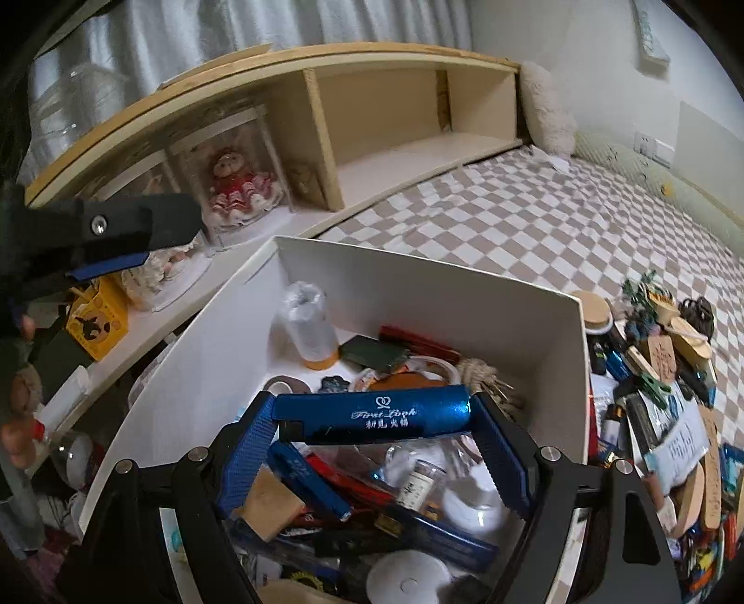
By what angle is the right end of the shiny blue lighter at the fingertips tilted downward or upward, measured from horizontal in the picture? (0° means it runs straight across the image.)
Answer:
4 degrees up
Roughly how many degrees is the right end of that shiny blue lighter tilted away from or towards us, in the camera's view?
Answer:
0 degrees
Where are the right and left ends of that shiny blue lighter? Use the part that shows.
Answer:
<470, 407> and <271, 421>
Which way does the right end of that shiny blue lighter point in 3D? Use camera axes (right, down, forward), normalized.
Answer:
x=1.00, y=-0.06, z=0.03
